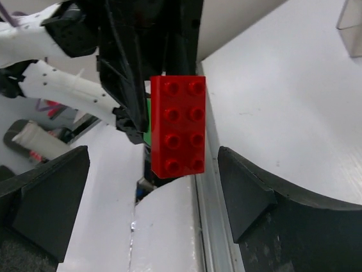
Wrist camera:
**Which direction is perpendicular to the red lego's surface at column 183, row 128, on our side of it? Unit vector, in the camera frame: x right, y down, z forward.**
x=0.26, y=0.16, z=-0.95

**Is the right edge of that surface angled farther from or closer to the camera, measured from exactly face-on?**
Farther.

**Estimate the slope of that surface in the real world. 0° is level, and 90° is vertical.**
72 deg.

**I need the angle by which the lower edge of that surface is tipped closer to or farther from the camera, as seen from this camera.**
8 deg farther.

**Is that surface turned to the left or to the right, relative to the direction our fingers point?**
Right.

